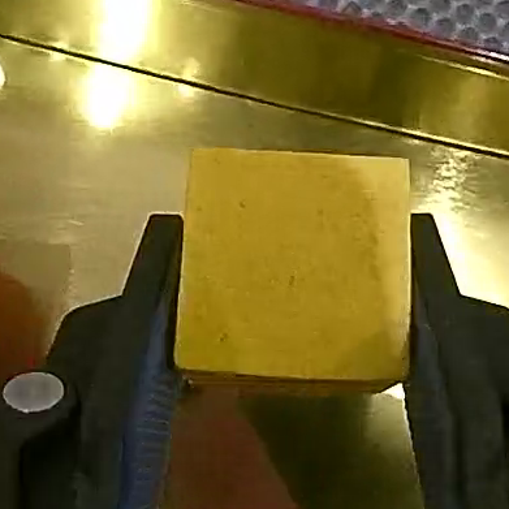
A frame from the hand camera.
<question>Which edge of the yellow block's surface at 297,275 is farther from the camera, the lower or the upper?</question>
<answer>Upper.</answer>
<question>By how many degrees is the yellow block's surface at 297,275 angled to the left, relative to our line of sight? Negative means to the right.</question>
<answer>1</answer>
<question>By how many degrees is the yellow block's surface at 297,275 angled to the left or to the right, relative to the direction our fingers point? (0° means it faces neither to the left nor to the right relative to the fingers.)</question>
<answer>2° left.</answer>
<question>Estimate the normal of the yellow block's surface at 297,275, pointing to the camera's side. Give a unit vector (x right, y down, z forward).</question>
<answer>(-0.06, -0.24, -0.97)</answer>
